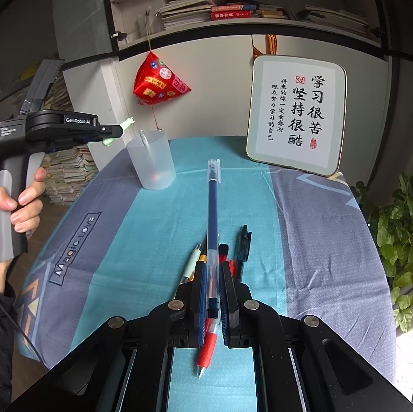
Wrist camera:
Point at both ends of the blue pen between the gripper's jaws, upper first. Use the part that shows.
<212, 159> and <212, 318>
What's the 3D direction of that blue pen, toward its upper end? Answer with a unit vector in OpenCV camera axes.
x=0.02, y=-0.73, z=0.68
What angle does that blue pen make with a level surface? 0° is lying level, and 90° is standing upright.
5 degrees
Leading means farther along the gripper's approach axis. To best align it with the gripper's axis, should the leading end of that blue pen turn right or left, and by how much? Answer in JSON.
{"turn": "none", "degrees": 0}
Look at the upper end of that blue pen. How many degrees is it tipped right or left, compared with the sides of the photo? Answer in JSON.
{"direction": "none", "degrees": 0}
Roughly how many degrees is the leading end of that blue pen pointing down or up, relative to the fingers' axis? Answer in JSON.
{"direction": "up", "degrees": 35}
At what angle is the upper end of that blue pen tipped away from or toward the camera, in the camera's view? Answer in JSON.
{"direction": "away", "degrees": 40}
